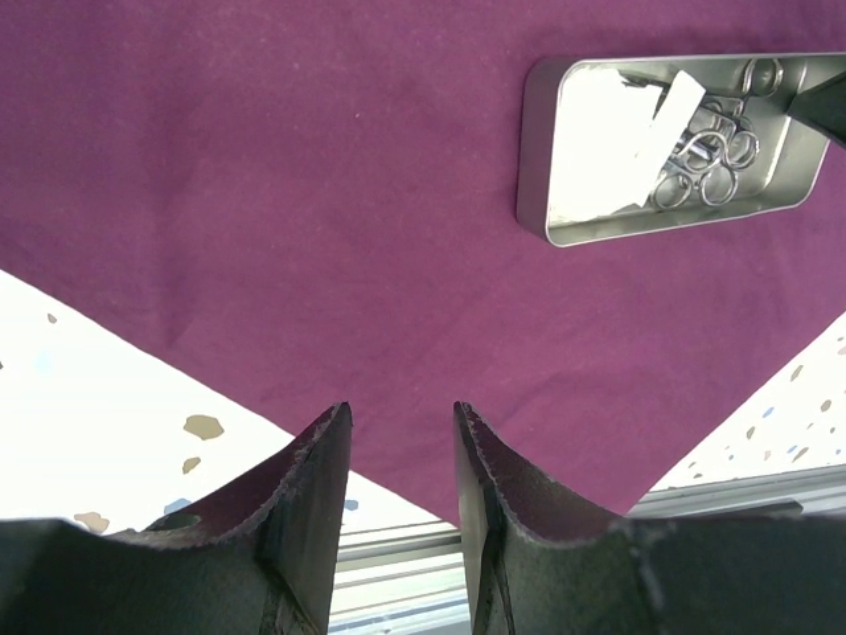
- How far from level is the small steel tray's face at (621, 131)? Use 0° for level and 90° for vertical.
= 2 deg.
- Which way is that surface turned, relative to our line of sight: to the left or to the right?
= Right.
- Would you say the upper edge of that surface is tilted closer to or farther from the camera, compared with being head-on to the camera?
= Closer.
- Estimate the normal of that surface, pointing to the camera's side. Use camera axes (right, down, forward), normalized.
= (0.38, 0.49, -0.79)
